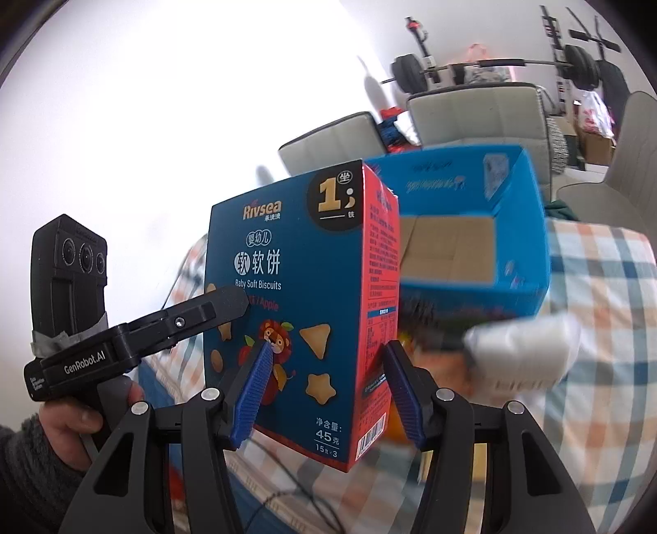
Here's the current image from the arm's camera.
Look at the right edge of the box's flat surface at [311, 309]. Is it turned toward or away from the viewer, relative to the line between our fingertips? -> toward
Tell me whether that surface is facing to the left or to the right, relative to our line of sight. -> left
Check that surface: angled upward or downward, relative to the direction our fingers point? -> up
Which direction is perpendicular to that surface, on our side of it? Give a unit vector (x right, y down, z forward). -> x=-0.53, y=-0.08, z=-0.84
